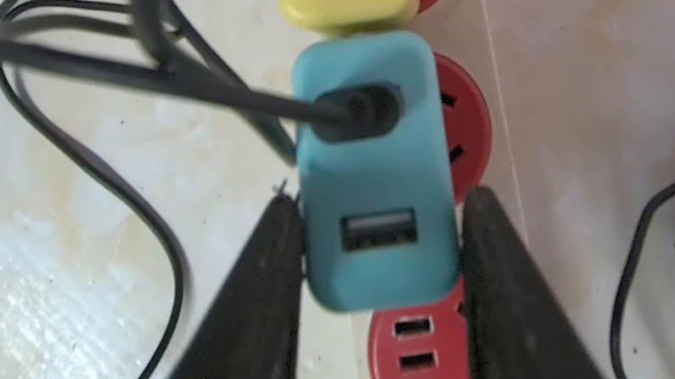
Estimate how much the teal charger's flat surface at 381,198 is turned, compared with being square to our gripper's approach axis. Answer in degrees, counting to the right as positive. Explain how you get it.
Normal (right, down, forward): [-0.08, 0.20, -0.98]
Fingers: [0.06, -0.78, 0.62]
Result: -1
